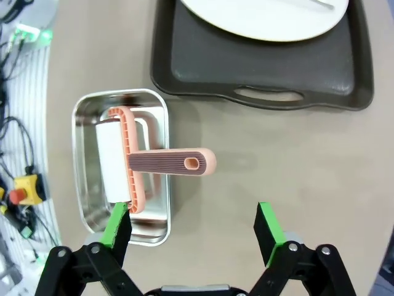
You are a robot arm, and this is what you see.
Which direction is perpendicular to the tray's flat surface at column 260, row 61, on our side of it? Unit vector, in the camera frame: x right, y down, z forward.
[-0.17, 0.08, -0.98]
